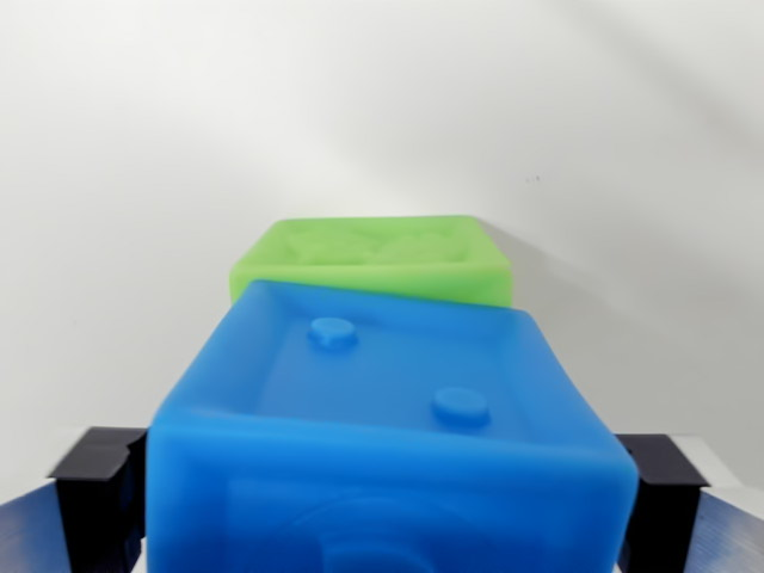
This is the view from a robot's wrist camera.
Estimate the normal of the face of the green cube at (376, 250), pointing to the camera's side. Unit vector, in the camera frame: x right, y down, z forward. (-0.02, -0.95, -0.31)
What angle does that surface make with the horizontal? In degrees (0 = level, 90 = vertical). 88°
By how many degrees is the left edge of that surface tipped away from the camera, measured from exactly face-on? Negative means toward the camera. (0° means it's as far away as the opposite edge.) 5
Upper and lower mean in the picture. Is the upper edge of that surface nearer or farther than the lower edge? farther
